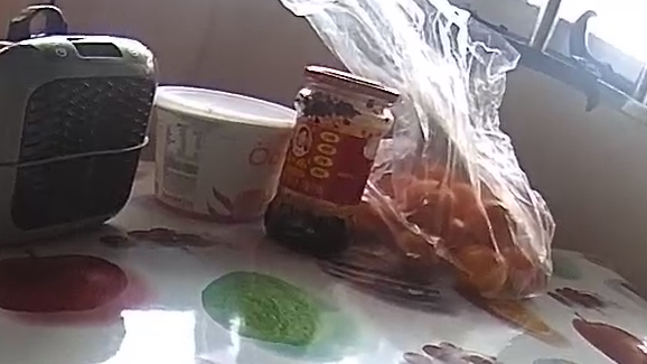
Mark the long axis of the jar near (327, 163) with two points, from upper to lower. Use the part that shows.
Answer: (353, 73) and (301, 253)
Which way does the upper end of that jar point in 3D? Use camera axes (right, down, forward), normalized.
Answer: (0.26, -0.94, -0.22)
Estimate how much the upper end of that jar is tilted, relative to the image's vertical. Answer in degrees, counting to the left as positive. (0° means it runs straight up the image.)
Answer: -16
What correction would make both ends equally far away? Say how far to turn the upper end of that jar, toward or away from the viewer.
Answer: turn it 11° away from the viewer
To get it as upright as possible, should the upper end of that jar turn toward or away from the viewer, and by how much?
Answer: turn it 1° toward the viewer
